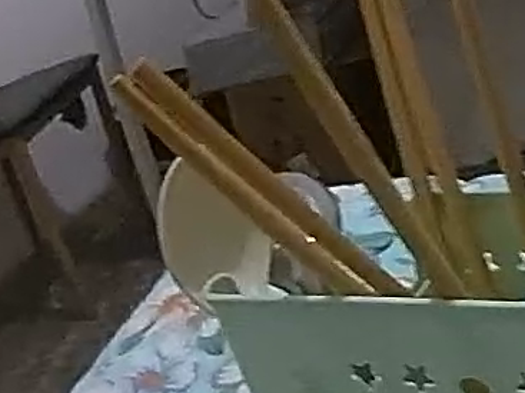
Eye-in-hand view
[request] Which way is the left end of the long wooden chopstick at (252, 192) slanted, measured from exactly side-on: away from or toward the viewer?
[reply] toward the viewer
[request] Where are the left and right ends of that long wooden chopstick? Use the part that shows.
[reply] (118, 71) and (393, 308)
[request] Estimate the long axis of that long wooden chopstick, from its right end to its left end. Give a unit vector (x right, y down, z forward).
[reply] x=-0.73, y=-0.59, z=-0.33
